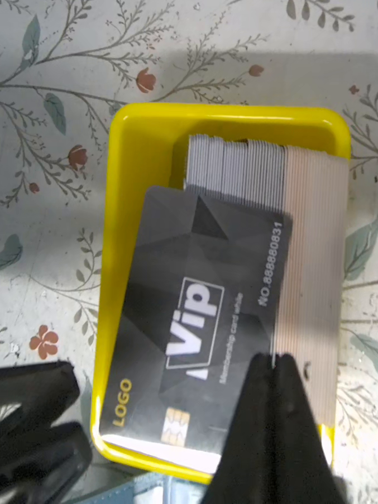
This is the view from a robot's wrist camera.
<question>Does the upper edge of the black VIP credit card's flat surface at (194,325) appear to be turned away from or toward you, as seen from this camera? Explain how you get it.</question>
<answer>Normal (right, down, forward): (-0.33, 0.11, -0.94)
Result: Toward me.</answer>
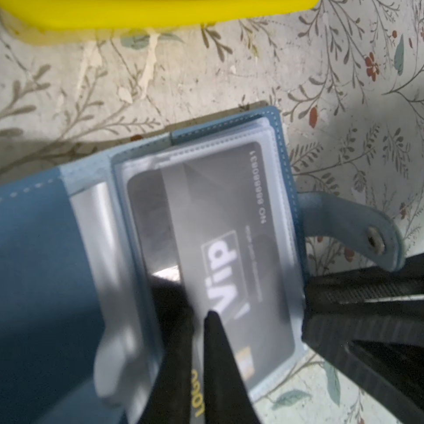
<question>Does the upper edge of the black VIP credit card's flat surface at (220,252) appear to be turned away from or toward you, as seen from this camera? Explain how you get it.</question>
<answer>Normal (right, down, forward): (0.54, 0.12, -0.83)
Result: Toward me.</answer>
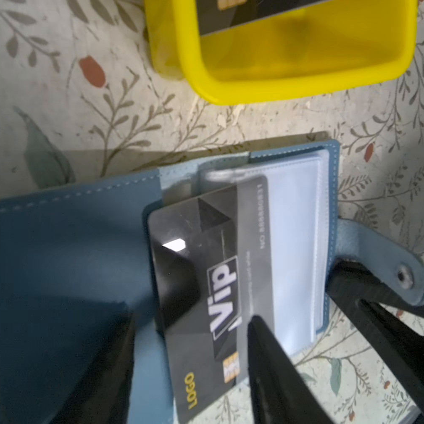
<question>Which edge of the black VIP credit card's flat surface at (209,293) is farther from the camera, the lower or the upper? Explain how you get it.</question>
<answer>Normal (right, down, forward): (0.53, 0.27, -0.80)
Result: The lower edge.</answer>
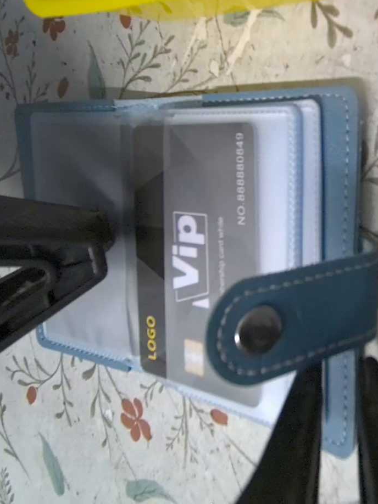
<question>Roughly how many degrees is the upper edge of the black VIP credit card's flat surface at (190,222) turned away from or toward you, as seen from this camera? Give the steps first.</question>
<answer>Normal (right, down, forward): (-0.75, 0.15, -0.64)
Result: Toward me by 8°.</answer>
